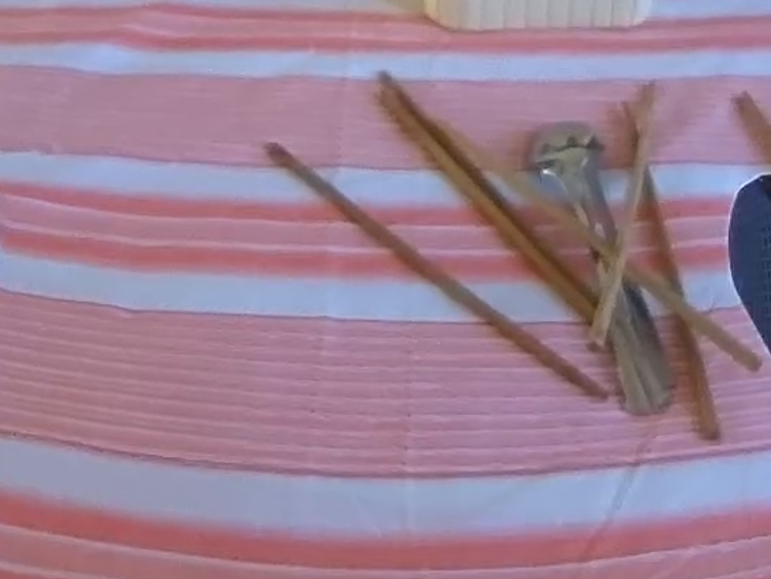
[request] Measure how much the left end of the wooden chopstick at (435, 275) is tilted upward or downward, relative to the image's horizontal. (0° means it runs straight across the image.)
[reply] upward by 37 degrees
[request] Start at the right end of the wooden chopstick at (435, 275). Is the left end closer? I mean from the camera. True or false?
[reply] false
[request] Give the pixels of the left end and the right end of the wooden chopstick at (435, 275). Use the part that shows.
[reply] (267, 143) and (607, 398)
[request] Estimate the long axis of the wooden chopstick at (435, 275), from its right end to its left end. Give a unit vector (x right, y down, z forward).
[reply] (-0.68, -0.57, 0.47)
